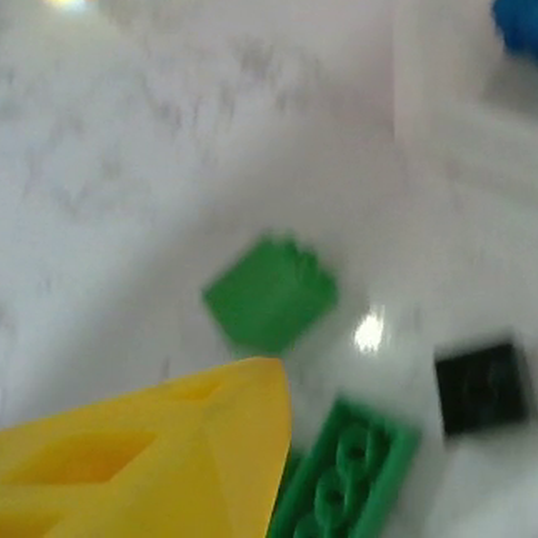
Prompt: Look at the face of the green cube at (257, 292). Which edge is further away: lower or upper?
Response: upper

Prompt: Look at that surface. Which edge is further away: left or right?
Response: left

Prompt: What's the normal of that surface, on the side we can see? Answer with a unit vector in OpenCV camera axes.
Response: (-0.53, -0.26, -0.81)

